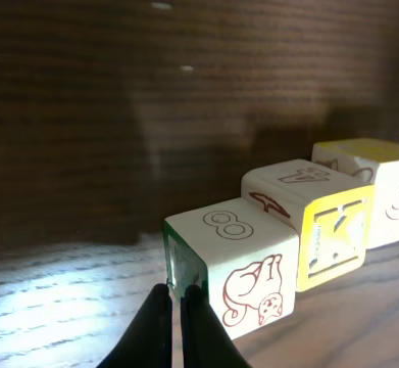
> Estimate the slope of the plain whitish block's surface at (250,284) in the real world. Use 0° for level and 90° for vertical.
2 degrees.
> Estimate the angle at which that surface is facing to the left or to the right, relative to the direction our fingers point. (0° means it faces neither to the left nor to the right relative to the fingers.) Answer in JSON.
{"direction": "right", "degrees": 24}
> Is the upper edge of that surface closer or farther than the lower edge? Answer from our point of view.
Closer.
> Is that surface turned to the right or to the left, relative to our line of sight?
Right.
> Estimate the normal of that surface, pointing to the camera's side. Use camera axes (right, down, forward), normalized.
x=0.46, y=0.27, z=-0.85
